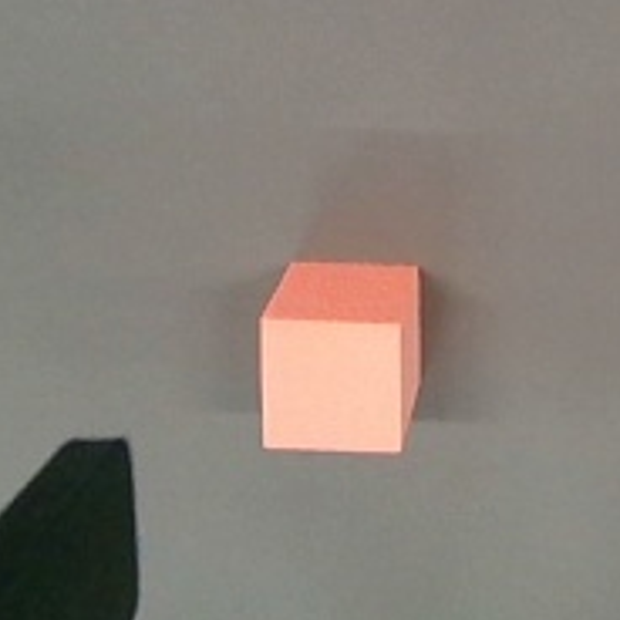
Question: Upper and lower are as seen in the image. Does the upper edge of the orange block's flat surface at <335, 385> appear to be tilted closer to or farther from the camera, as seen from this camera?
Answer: closer

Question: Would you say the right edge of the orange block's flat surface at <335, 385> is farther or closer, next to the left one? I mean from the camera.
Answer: closer

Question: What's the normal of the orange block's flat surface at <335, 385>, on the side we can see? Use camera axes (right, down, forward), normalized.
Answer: x=-0.19, y=0.42, z=-0.89

